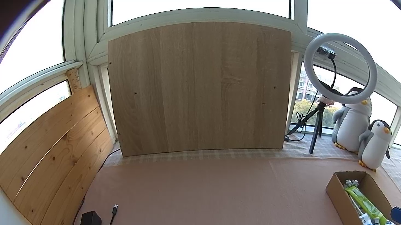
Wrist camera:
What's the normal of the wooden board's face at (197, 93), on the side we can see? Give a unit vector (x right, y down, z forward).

(-0.03, 0.17, -0.98)

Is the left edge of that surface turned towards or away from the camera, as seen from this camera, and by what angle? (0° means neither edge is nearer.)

3° away from the camera

